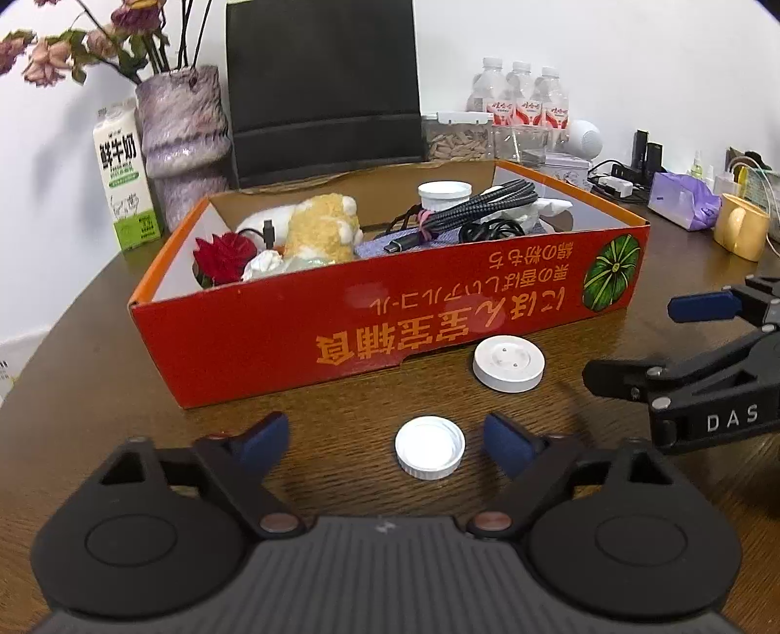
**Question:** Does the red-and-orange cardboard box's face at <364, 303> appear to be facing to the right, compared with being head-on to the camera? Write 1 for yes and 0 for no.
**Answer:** 1

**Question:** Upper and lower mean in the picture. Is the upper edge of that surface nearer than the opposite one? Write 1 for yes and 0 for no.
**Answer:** 1

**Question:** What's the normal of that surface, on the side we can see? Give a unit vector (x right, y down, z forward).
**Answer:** x=0.28, y=0.56, z=-0.78

